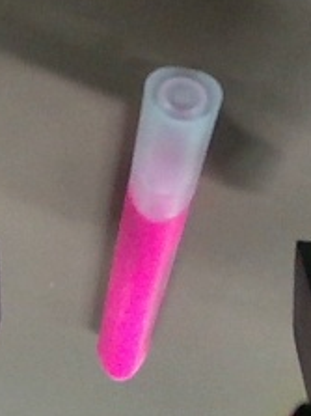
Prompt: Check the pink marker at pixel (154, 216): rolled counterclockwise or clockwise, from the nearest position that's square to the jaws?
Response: Clockwise.

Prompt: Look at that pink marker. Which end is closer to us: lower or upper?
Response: The upper end.

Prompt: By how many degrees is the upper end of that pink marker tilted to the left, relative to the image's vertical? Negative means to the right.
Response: -13

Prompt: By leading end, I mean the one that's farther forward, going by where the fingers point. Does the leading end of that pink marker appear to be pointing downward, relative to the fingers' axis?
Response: Yep.

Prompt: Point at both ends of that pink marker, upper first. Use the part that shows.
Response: (188, 69) and (115, 379)

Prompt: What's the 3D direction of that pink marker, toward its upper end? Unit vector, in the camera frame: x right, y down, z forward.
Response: (0.13, -0.55, -0.82)

